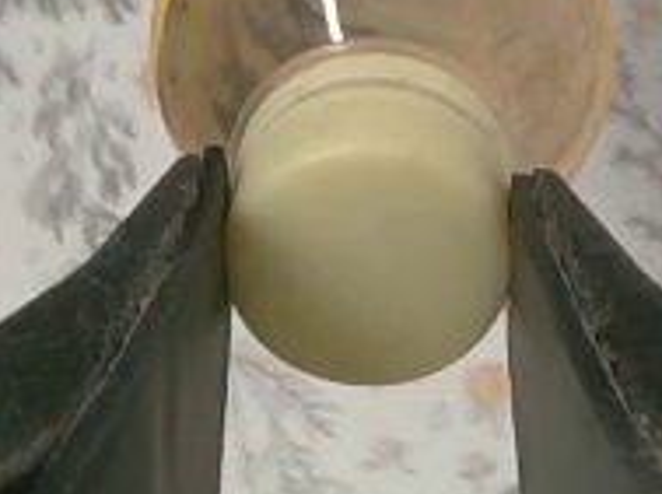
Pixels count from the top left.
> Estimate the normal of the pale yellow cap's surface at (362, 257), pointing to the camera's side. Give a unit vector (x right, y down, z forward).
(-0.01, 0.49, -0.87)
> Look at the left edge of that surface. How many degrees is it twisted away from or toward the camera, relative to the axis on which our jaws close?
Toward by 2 degrees
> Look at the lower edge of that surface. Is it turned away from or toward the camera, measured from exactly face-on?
Away
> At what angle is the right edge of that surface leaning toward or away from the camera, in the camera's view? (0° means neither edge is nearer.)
Away by 1 degree
